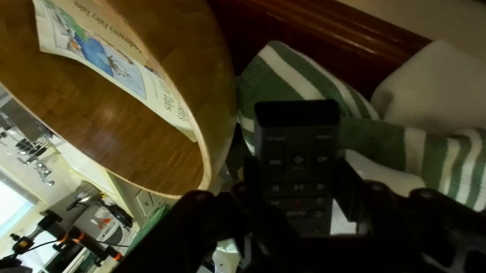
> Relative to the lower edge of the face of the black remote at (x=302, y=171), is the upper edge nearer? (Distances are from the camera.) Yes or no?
yes
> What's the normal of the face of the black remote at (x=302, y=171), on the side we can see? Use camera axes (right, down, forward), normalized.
x=0.04, y=0.33, z=-0.94
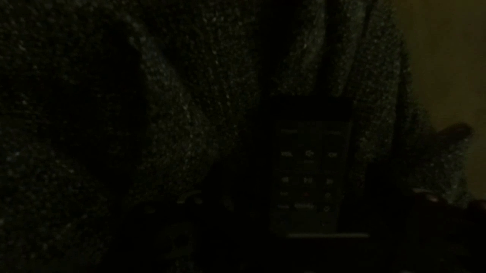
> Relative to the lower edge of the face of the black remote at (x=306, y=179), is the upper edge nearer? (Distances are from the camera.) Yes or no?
yes
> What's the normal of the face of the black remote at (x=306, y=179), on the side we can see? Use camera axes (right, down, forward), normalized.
x=0.00, y=0.20, z=-0.98
